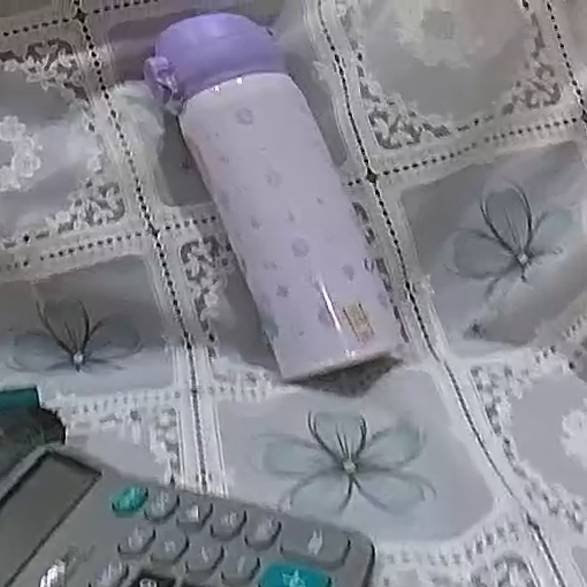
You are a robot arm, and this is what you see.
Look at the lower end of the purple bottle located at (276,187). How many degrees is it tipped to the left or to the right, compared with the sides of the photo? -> 24° right
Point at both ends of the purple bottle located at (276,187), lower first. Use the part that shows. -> (347,367) and (193,15)
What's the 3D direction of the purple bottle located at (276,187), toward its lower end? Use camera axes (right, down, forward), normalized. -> x=0.33, y=0.94, z=-0.06
